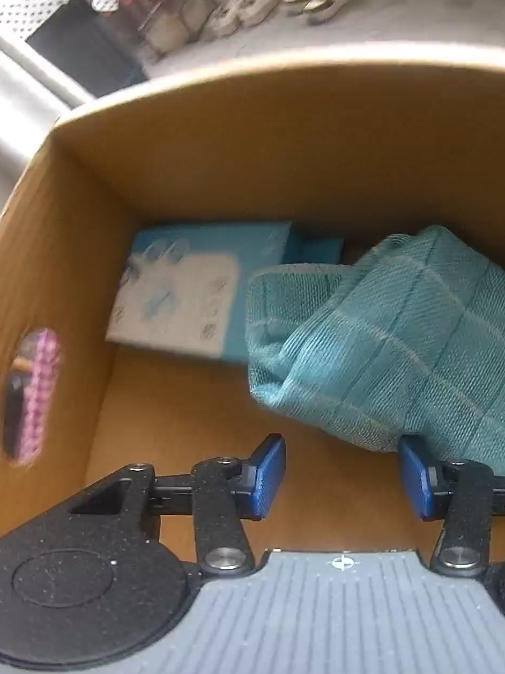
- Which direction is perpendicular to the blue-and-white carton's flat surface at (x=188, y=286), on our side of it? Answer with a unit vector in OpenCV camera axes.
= x=-0.47, y=-0.23, z=-0.85
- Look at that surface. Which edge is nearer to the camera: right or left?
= the right edge
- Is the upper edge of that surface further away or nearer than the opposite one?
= further away
